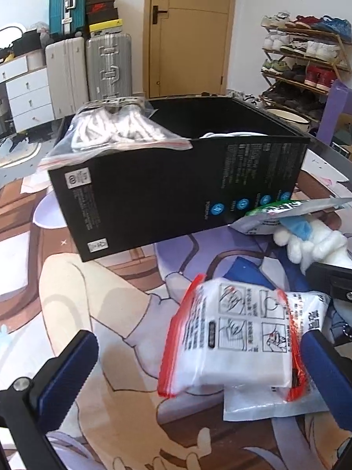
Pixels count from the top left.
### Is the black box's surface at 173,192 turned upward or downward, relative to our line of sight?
down

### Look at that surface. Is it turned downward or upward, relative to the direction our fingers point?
down

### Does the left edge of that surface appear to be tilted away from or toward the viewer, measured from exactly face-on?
toward

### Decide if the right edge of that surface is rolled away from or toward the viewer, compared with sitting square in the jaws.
away

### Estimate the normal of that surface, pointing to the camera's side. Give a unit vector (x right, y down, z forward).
(0.34, 0.66, -0.67)

